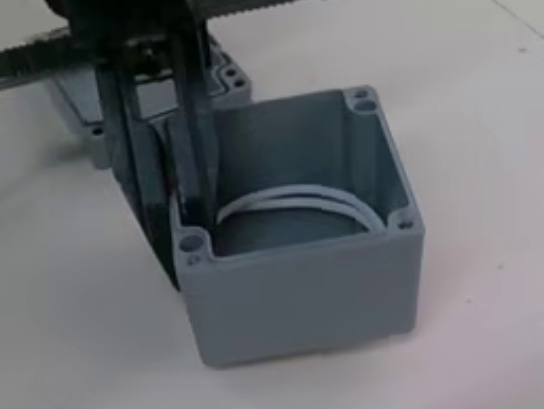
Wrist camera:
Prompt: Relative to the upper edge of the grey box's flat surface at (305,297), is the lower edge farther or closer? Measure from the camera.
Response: Farther

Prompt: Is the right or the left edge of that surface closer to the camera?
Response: Left

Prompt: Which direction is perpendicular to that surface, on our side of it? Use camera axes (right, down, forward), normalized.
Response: (0.19, 0.62, -0.76)

